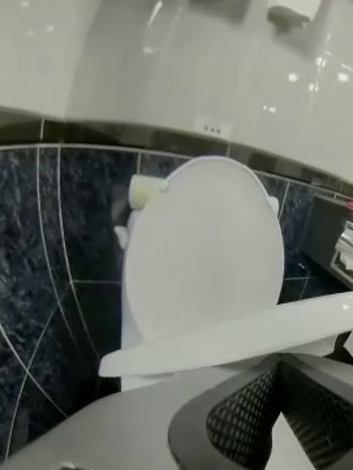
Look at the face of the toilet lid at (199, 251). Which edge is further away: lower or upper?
the lower edge
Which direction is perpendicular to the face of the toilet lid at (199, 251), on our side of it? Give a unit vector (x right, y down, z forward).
x=0.03, y=0.12, z=-0.99
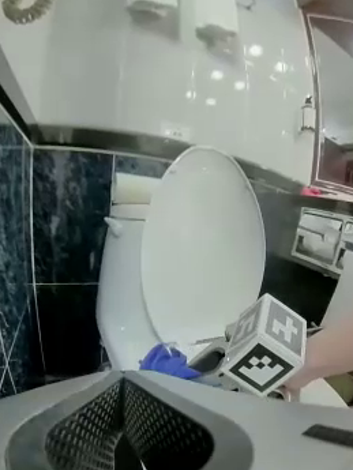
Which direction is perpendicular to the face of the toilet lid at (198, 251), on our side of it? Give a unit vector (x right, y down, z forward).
x=0.49, y=-0.05, z=-0.87
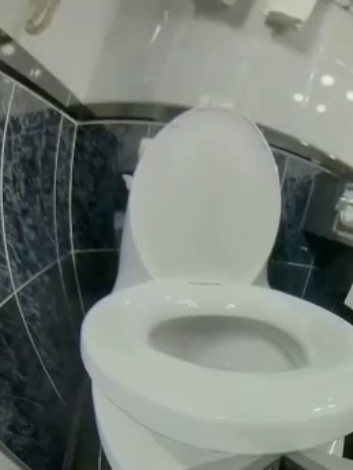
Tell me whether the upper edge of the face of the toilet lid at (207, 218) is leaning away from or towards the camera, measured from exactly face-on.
away from the camera
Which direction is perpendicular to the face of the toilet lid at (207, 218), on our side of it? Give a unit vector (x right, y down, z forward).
x=0.01, y=-0.11, z=-0.99
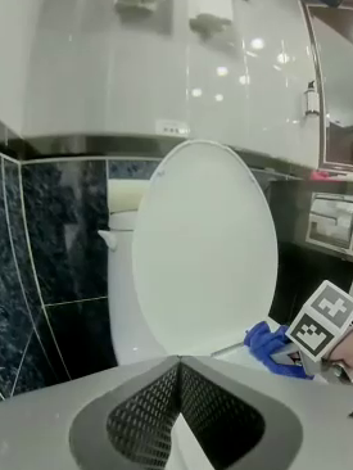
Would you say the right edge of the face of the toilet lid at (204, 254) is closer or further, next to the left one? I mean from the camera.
further
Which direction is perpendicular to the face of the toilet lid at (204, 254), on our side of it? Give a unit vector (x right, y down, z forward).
x=0.37, y=-0.07, z=-0.93
